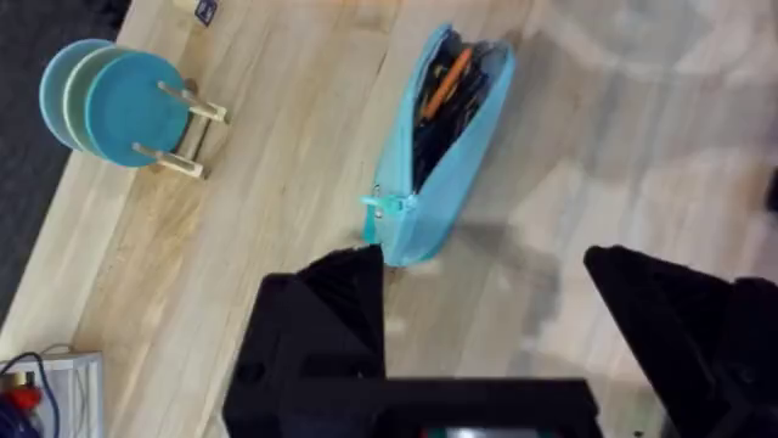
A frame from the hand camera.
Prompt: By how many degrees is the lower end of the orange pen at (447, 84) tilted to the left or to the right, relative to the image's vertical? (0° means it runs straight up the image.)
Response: 33° to the left

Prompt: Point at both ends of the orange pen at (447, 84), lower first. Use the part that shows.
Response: (424, 119) and (471, 48)

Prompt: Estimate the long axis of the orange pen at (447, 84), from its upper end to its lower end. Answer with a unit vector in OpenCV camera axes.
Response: x=-0.55, y=0.84, z=-0.03

